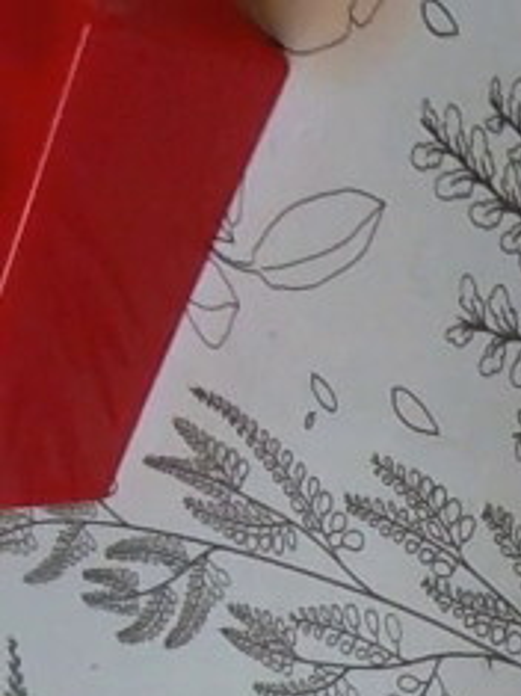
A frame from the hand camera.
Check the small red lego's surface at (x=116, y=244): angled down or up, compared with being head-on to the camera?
down
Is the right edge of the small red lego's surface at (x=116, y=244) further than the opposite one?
yes
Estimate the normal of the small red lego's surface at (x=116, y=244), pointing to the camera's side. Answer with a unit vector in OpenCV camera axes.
[0.46, 0.65, -0.60]
